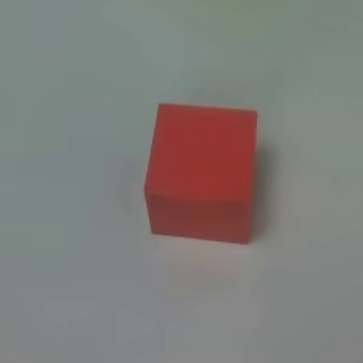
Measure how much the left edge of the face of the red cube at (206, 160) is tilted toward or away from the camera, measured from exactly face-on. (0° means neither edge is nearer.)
Away by 1°
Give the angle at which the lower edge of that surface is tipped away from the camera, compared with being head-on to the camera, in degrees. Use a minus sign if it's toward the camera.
-26
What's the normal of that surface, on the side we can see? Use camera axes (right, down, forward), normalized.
[-0.04, -0.42, -0.91]
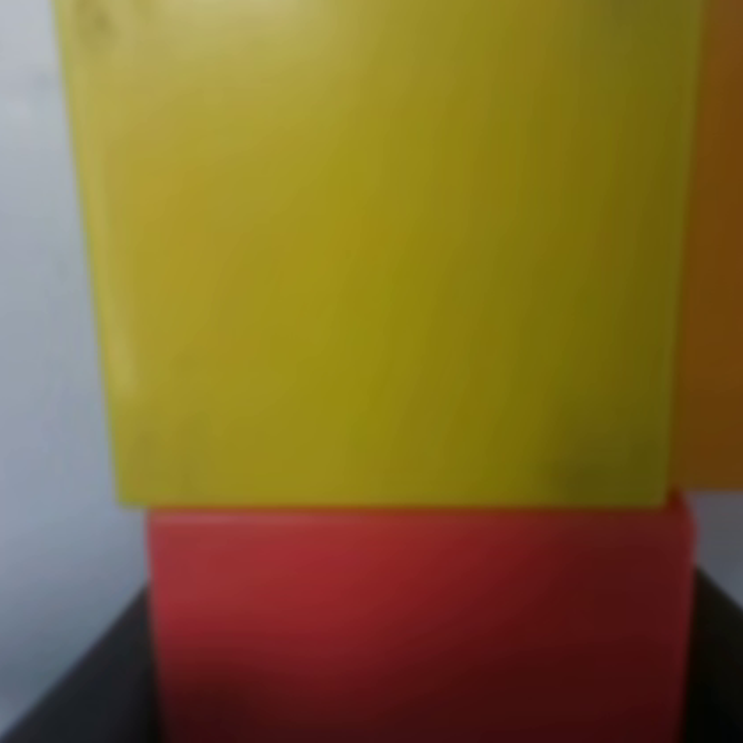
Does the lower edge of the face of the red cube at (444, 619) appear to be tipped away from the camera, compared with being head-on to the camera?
Yes
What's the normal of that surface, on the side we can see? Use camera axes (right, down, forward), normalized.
[-0.05, 0.33, -0.94]
